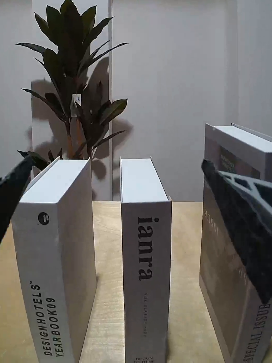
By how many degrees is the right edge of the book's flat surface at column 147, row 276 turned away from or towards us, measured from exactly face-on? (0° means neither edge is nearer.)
Away from us by 8 deg.

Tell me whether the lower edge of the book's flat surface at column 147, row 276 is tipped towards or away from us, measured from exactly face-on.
Away from us.

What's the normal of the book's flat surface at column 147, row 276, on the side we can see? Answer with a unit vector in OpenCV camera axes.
[0.08, 0.34, -0.94]

